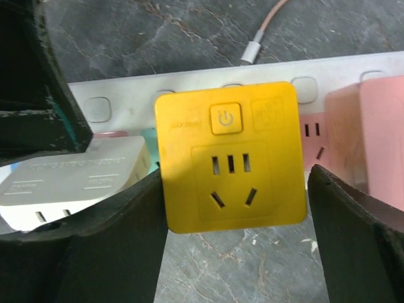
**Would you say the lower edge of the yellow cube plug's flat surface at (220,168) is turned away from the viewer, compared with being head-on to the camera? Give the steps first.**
Normal (right, down, forward): x=-0.17, y=0.09, z=-0.98
Result: Yep

